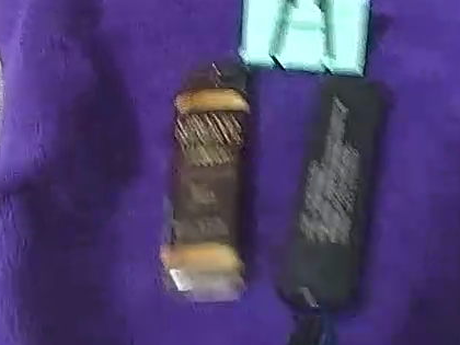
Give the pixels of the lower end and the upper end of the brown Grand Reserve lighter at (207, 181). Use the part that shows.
(203, 300) and (216, 62)

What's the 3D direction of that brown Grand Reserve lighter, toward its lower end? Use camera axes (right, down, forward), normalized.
(-0.03, 0.82, -0.57)

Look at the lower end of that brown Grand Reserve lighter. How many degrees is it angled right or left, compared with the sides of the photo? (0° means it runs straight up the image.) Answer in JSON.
{"direction": "left", "degrees": 3}

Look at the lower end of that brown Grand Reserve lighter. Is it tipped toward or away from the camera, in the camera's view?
toward

